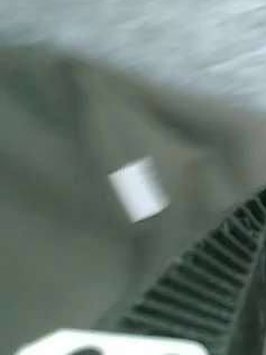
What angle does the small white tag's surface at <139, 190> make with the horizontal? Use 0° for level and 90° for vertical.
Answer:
0 degrees
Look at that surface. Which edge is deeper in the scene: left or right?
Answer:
the left edge
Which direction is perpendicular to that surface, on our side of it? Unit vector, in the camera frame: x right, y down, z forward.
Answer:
[-0.30, -0.01, -0.95]
